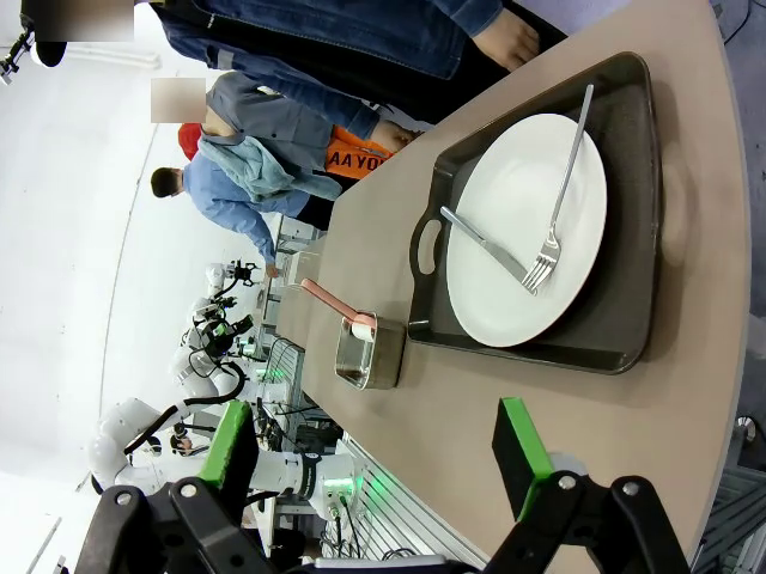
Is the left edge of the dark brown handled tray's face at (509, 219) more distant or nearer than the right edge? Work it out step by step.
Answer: Normal (right, down, forward): [-0.87, -0.21, -0.44]
Result: more distant
